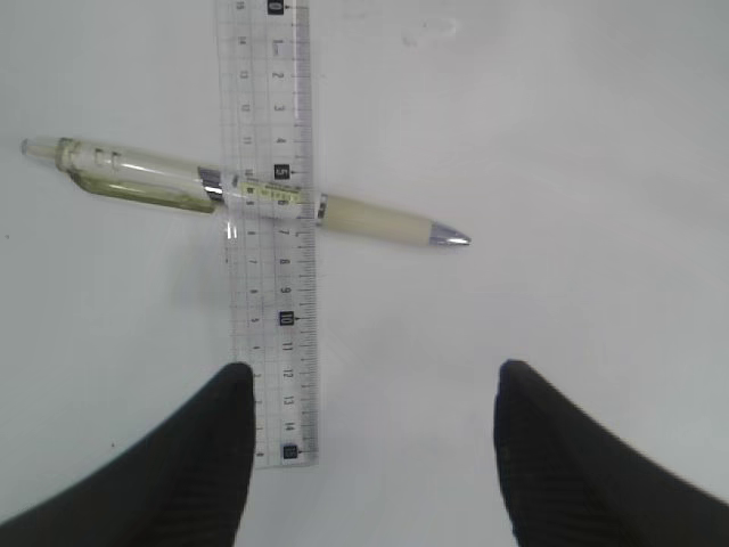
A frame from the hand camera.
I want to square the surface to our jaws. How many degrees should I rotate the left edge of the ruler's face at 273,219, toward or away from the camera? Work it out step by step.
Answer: Normal (right, down, forward): x=0.07, y=0.22, z=-0.97
Line between the fingertips: x=1.00, y=0.01, z=-0.01
Result: Turn it 5° away from the camera
